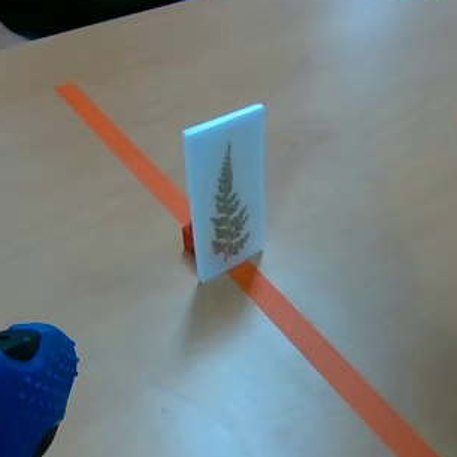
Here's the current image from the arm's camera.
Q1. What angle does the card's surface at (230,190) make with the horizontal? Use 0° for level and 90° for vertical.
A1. 86 degrees

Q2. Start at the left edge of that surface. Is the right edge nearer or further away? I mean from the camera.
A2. Further away

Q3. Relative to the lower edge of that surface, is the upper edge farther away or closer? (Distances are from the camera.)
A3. Closer

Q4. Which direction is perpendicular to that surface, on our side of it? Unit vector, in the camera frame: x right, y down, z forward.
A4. [0.57, 0.53, -0.63]

